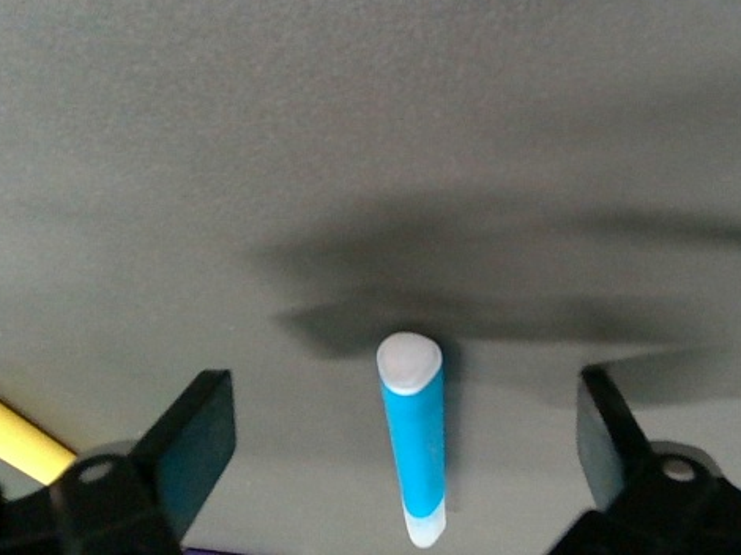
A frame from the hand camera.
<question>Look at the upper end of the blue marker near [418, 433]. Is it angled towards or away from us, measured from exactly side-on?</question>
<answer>Towards</answer>
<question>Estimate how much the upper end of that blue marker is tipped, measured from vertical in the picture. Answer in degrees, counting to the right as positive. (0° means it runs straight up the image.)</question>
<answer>-6</answer>
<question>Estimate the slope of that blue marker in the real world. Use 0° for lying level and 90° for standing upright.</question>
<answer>1°</answer>
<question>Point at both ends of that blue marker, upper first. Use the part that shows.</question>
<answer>[408, 331] and [429, 547]</answer>
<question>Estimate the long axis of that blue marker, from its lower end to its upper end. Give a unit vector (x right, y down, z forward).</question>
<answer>(-0.10, -0.61, -0.78)</answer>
